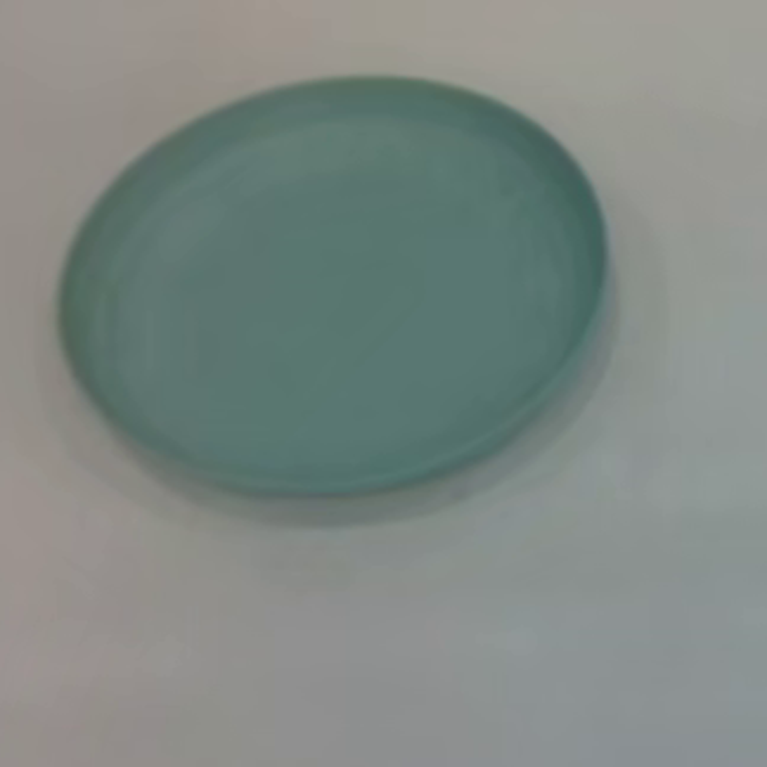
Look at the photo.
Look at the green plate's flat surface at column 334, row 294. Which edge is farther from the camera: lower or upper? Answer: Upper.
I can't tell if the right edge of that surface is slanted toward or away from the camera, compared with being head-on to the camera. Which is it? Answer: Toward.
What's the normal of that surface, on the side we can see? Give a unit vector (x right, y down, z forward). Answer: [-0.16, -0.61, -0.77]
